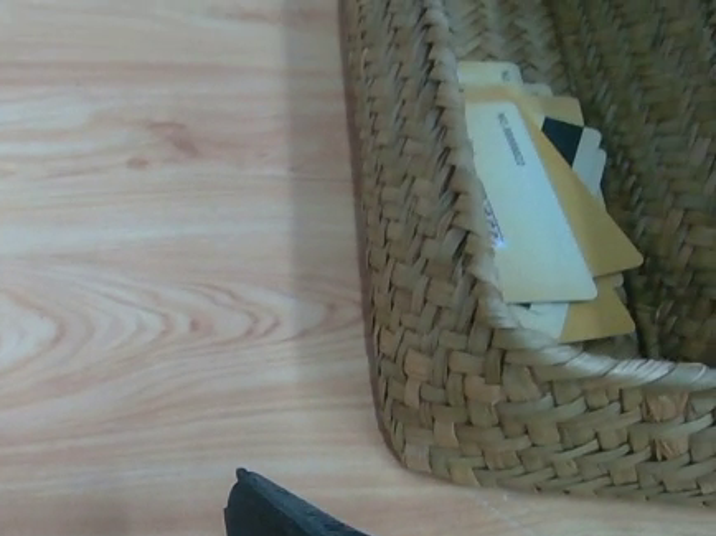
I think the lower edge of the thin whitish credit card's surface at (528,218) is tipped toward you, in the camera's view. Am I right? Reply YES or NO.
YES
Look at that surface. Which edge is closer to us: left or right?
left
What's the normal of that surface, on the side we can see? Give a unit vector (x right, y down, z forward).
[0.28, -0.58, -0.76]
